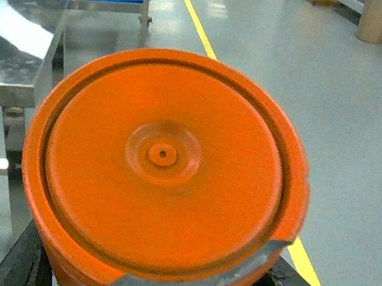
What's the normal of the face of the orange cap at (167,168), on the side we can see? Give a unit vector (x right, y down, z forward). (0.22, -0.31, -0.92)
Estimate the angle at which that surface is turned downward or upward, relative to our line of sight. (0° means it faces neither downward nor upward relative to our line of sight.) 15° up.
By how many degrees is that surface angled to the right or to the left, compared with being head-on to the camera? 10° right.
